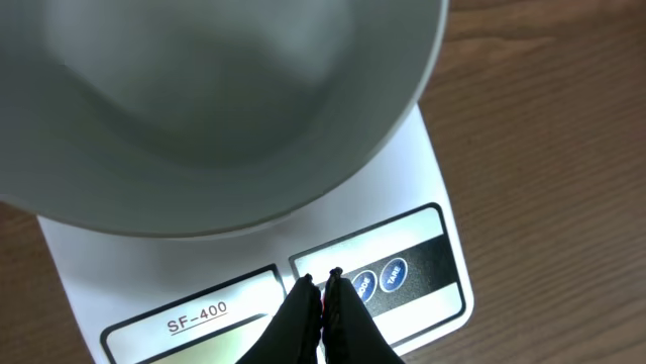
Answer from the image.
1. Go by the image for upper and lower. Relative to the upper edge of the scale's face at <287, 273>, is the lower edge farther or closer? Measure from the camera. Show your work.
Normal (right, down, forward): [0.19, 0.07, -0.98]
Result: farther
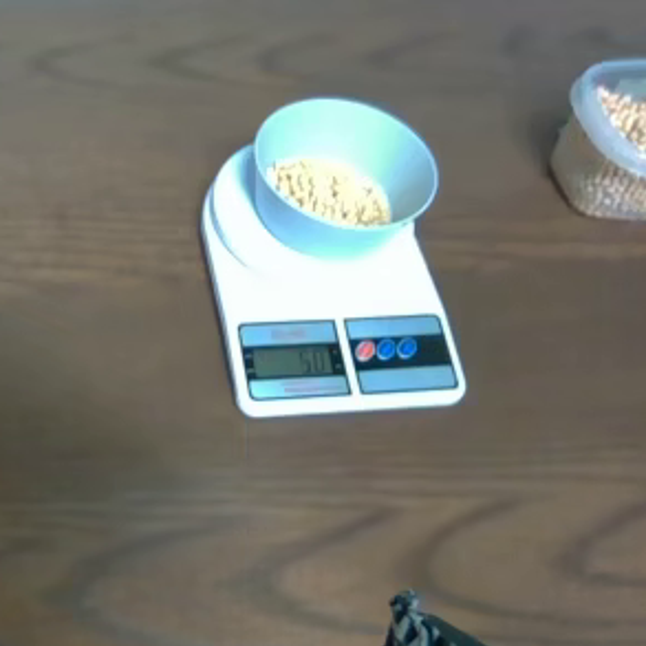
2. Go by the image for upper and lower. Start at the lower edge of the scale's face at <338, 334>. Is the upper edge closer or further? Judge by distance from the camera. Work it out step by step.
Normal (right, down, forward): [0.33, -0.47, -0.82]
Result: further
